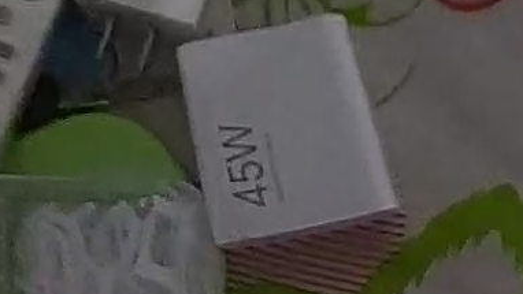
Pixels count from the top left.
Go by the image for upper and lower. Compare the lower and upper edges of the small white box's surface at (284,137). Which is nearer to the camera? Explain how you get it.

Normal (right, down, forward): [-0.16, -0.17, -0.97]
Result: The lower edge.

